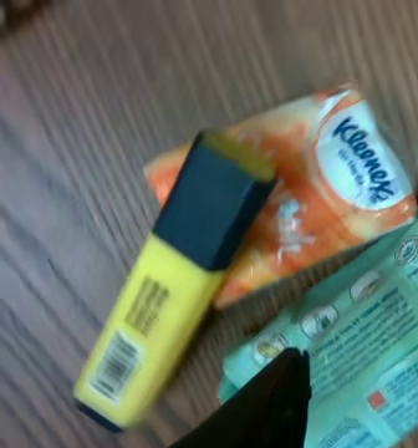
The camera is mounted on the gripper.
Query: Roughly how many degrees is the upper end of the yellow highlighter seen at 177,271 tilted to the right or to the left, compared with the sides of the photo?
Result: Right by 27 degrees
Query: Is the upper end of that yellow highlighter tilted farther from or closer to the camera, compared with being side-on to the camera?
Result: Closer
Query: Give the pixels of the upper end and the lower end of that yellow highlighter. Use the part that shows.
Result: 243,144 and 97,428
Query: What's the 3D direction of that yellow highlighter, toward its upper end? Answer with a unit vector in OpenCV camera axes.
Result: x=0.37, y=-0.77, z=-0.52
